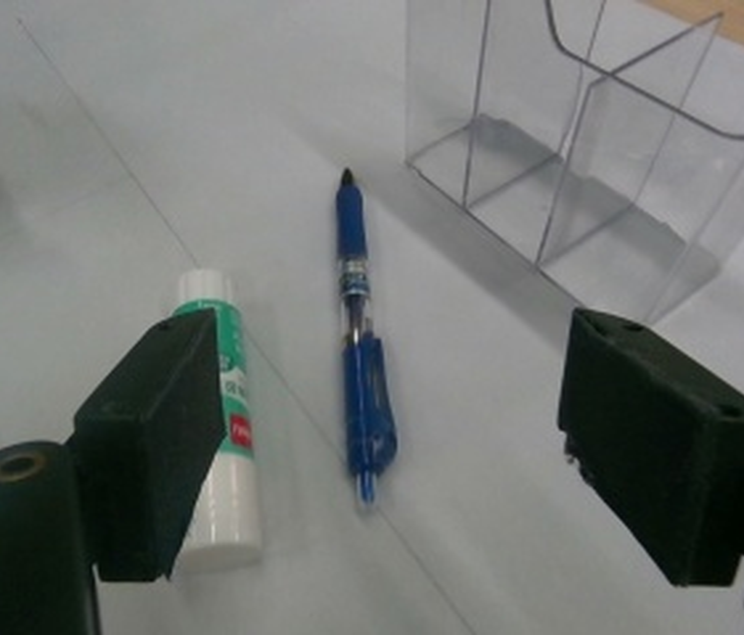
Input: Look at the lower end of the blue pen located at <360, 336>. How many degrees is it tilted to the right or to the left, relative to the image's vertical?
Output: right by 5 degrees
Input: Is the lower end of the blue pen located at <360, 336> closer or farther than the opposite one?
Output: closer
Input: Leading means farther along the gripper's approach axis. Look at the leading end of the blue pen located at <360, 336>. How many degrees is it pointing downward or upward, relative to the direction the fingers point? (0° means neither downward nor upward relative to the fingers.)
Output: up by 37 degrees
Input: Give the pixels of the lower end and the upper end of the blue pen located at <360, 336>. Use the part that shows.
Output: <377, 506> and <344, 170>
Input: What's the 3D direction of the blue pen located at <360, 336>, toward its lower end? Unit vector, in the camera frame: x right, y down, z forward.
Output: x=0.09, y=0.82, z=-0.57
